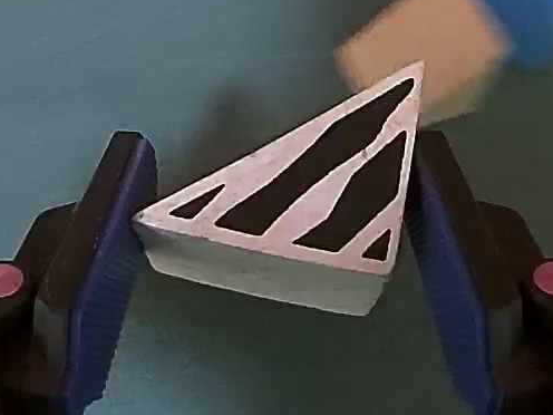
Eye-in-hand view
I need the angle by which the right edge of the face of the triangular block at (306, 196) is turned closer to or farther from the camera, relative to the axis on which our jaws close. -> 1 degree closer
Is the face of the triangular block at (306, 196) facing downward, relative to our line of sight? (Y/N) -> N
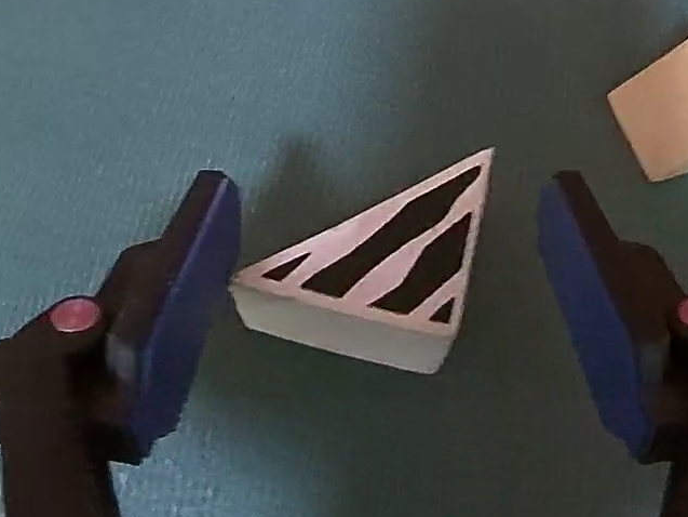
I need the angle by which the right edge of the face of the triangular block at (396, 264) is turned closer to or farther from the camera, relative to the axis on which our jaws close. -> 0 degrees
